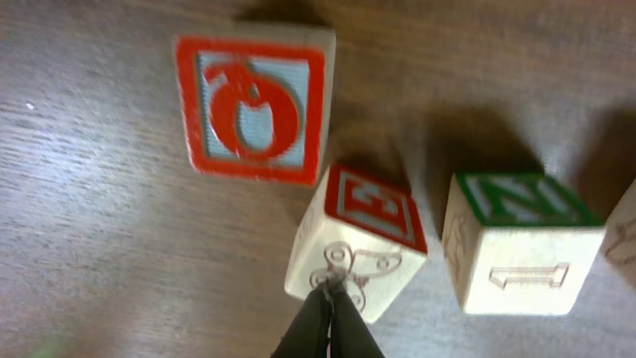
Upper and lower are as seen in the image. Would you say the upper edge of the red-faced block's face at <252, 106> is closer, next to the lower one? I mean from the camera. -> yes
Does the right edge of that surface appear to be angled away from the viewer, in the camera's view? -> no
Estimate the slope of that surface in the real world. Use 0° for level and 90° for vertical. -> 2 degrees
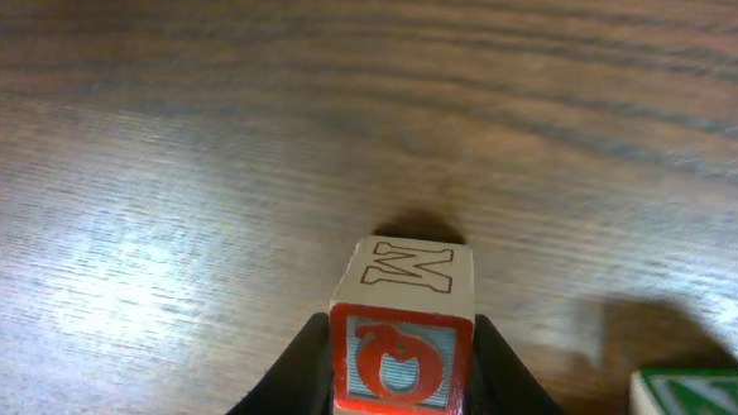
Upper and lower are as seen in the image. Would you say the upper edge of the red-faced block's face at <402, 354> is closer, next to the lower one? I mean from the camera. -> yes
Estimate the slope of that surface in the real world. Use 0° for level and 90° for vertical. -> 6 degrees
